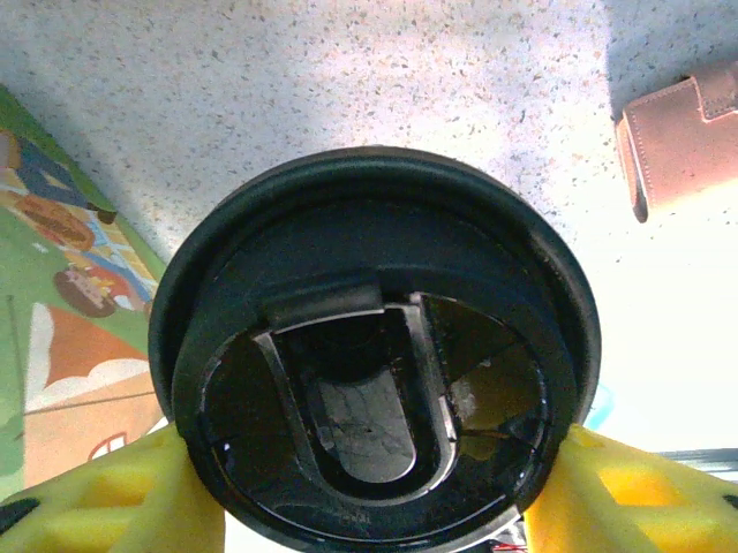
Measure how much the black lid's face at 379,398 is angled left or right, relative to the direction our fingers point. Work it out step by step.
Normal (right, down, forward): (-0.01, 0.40, -0.91)
Fingers: (0.01, -0.43, 0.90)
Result: 0°
